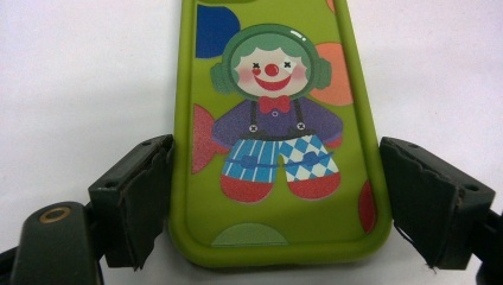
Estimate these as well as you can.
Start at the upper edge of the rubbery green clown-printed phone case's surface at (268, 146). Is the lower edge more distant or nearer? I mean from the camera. nearer
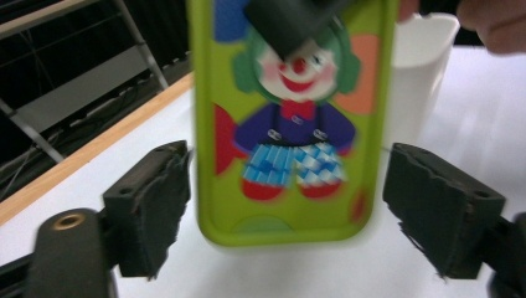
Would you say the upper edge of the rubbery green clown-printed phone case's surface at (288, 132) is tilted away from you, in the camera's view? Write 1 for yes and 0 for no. 0
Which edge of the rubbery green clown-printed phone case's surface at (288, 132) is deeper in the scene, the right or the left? right
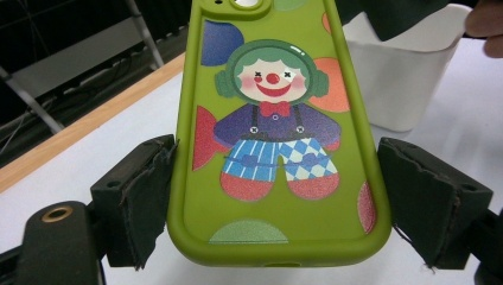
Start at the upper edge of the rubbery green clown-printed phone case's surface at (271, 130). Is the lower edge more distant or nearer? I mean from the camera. nearer
